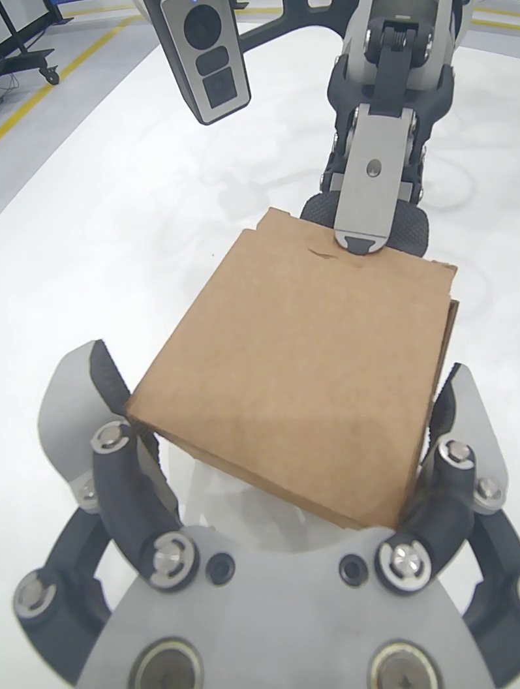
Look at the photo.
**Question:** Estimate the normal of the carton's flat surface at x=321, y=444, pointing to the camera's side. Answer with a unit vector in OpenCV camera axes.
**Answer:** [0.03, -0.38, -0.92]

